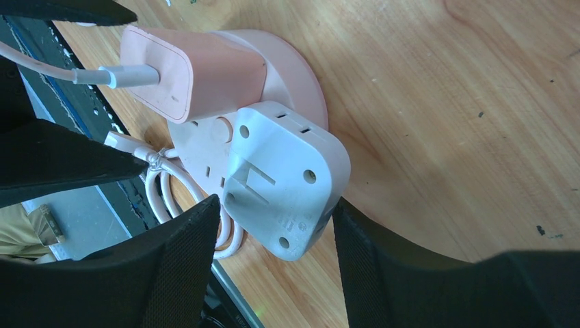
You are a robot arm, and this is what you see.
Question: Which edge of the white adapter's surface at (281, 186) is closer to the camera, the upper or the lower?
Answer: The upper edge.

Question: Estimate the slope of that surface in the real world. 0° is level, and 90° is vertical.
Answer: 3 deg.

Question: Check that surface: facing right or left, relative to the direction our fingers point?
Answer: Left.

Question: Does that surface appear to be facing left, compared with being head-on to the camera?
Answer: Yes.

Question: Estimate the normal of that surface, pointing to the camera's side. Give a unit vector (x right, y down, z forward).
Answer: (-0.59, 0.31, -0.74)

